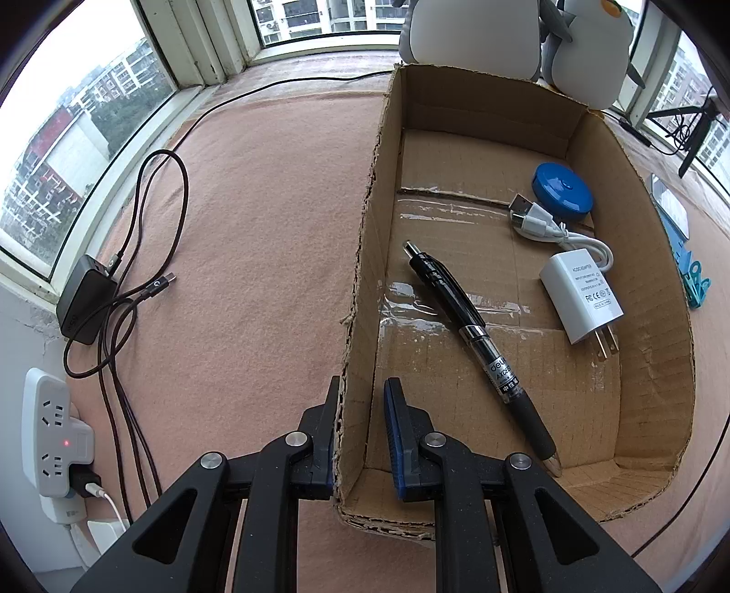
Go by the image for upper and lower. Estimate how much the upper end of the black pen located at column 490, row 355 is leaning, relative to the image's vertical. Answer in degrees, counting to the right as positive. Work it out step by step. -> Ends: upper column 408, row 239; lower column 558, row 477
Result: -32
